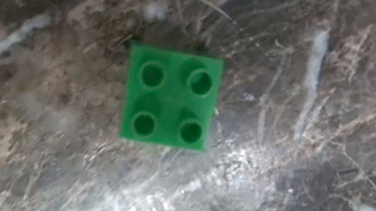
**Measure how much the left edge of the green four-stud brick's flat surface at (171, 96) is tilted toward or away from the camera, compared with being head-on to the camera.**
toward by 7 degrees

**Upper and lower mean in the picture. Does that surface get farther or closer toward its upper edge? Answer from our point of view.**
closer

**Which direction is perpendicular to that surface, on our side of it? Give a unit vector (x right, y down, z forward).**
(0.16, 0.25, -0.95)

